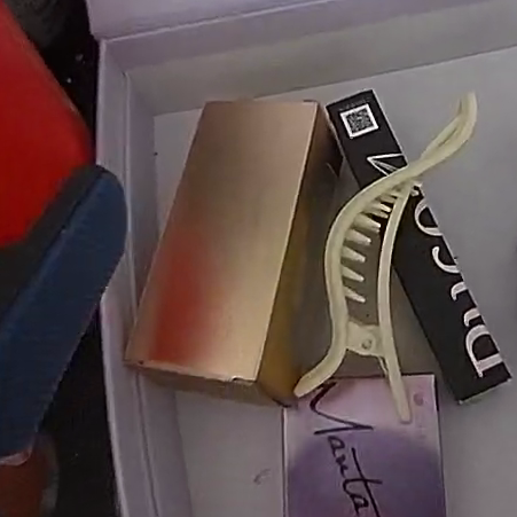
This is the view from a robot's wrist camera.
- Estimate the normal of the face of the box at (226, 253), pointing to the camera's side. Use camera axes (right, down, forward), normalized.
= x=-0.27, y=-0.42, z=-0.87
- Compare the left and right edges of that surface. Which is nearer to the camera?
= Right
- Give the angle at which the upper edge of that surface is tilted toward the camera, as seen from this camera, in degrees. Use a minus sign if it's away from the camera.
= -26
